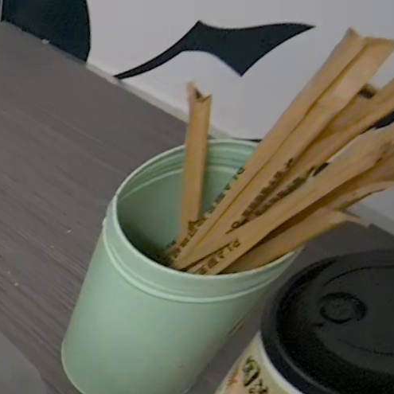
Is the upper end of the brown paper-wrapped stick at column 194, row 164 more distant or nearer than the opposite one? nearer
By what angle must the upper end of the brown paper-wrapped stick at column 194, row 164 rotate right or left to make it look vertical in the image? turn it left by 5°
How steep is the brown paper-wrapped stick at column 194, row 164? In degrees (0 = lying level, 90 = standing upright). 62°
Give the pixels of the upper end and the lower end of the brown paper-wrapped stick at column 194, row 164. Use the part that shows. column 202, row 80 and column 188, row 240
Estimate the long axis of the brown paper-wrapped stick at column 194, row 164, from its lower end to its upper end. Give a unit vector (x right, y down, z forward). x=-0.04, y=-0.92, z=-0.39
